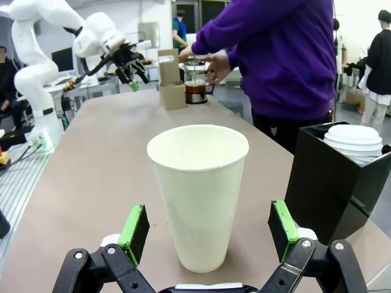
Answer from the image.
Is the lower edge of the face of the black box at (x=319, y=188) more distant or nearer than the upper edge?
more distant
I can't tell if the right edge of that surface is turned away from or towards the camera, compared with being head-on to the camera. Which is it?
towards
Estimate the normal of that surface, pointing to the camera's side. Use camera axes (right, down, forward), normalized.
[-0.95, 0.18, -0.25]
